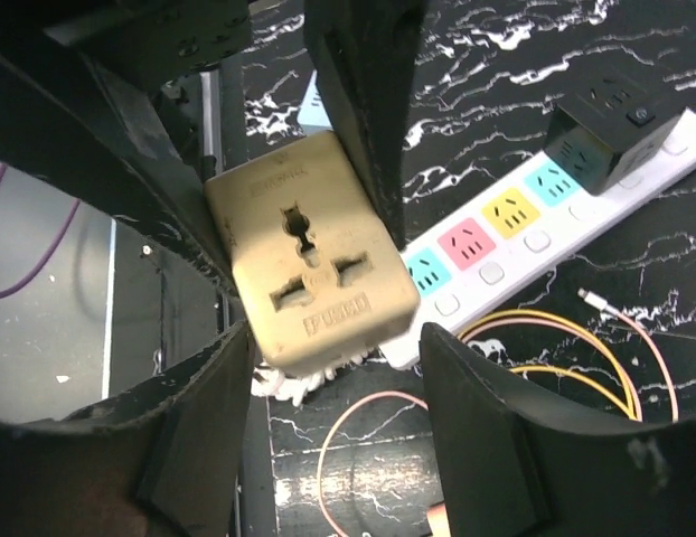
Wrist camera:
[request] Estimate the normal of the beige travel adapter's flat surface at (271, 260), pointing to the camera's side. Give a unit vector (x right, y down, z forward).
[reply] x=-0.09, y=-0.34, z=-0.94
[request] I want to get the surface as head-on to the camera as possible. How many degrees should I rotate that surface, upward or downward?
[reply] Turn it down by 22 degrees
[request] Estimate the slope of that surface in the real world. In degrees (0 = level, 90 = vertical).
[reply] 10 degrees
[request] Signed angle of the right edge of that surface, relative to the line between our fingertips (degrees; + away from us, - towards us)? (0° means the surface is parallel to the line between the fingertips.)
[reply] -5
